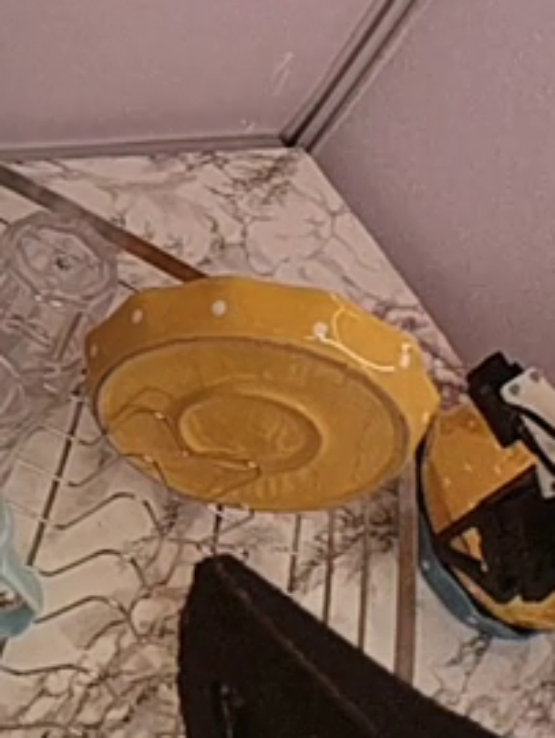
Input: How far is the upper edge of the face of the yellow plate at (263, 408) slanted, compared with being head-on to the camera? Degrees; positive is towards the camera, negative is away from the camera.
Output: 55
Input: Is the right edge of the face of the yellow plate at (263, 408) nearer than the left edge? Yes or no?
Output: yes
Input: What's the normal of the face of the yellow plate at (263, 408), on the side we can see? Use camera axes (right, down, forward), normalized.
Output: x=-0.14, y=0.79, z=-0.60
